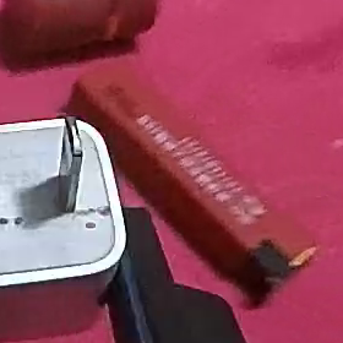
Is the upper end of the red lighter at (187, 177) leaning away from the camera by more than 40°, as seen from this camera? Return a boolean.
False
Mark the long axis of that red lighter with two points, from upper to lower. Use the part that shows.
(89, 67) and (283, 288)
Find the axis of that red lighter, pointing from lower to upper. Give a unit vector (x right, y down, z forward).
[-0.62, -0.71, 0.34]
